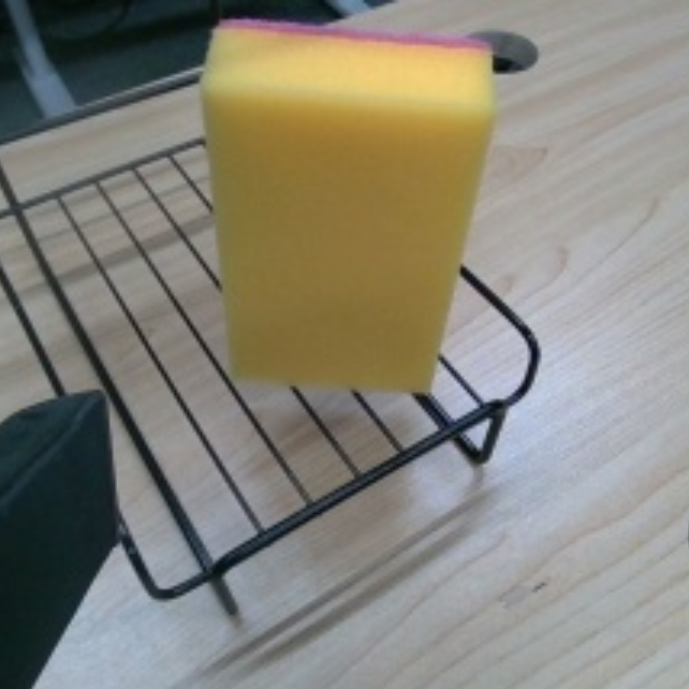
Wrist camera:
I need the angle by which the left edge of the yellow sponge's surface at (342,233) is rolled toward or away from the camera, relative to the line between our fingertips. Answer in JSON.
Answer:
{"direction": "away", "degrees": 1}
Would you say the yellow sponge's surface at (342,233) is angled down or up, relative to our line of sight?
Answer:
Down
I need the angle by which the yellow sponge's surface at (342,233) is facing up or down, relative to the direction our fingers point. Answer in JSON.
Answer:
{"direction": "down", "degrees": 34}
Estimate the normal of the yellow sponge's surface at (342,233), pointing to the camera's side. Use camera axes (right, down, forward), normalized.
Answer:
(-0.01, 0.74, -0.67)
